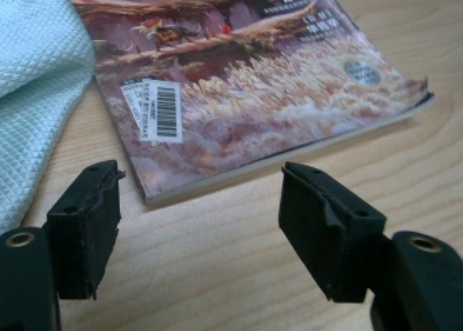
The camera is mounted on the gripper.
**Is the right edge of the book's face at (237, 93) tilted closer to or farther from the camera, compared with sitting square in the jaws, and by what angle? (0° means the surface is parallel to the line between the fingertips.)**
9 deg farther from the camera

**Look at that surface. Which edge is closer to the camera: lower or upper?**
The lower edge

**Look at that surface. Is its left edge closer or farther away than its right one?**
Closer

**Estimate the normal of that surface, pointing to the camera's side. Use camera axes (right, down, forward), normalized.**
x=0.32, y=-0.53, z=-0.78

